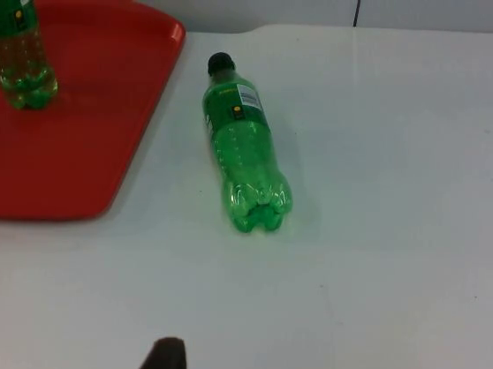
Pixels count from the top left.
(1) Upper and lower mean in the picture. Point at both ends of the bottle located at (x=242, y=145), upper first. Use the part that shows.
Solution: (x=218, y=53) and (x=264, y=232)
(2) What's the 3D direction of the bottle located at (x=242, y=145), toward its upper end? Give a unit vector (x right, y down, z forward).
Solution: (-0.20, -0.78, 0.59)
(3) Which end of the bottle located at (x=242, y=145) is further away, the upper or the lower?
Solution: upper
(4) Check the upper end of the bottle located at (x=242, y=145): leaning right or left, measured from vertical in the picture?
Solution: left
